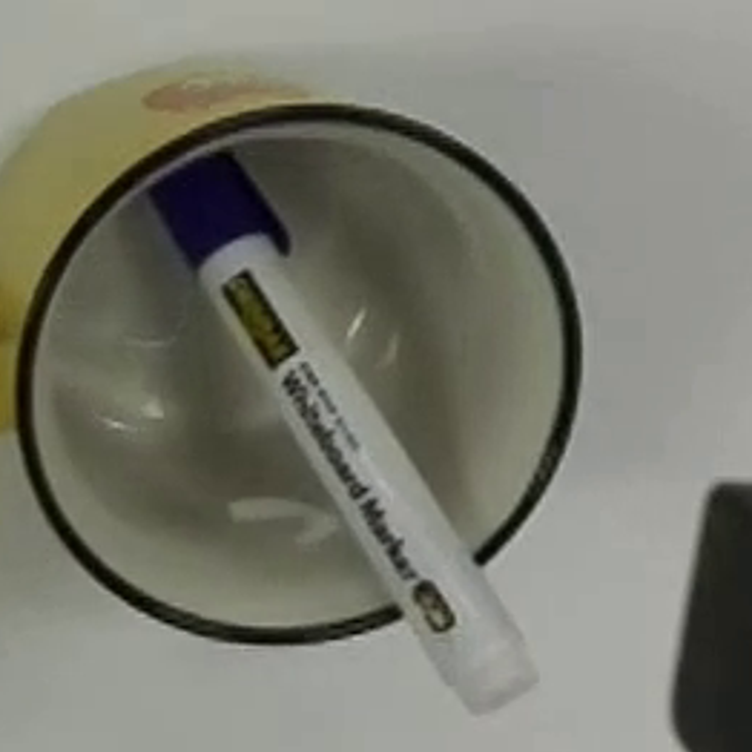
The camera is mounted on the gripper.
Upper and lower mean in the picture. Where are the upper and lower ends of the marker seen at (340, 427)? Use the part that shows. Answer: (182, 166) and (506, 701)
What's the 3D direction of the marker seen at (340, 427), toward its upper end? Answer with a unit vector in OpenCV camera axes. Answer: (-0.48, -0.81, 0.35)
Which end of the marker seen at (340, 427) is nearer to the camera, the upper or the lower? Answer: The lower end.
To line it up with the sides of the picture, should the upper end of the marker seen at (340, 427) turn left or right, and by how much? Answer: Turn it right by 31 deg.
